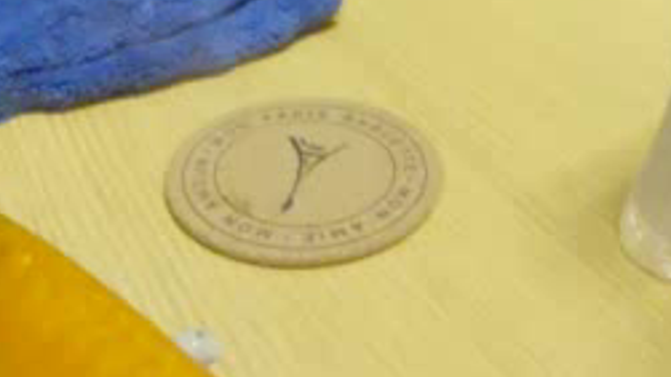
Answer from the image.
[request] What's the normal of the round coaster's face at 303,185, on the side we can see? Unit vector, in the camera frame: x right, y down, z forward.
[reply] (0.05, -0.74, -0.67)
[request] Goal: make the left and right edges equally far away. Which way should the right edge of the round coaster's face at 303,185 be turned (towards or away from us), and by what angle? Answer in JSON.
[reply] {"turn": "towards", "degrees": 3}
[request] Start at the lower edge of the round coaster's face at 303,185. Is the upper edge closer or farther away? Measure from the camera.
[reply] farther away
